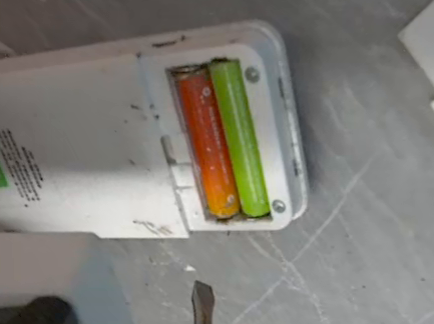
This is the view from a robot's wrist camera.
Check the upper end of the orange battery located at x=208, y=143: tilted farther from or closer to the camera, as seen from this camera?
closer

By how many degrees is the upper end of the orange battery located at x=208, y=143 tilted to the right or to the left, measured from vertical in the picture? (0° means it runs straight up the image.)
left by 12 degrees

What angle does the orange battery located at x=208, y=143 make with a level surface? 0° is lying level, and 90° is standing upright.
15 degrees

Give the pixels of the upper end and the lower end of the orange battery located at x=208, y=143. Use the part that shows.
x=191, y=63 and x=225, y=219

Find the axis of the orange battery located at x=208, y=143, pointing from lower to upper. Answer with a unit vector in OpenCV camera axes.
[-0.22, -0.93, -0.29]

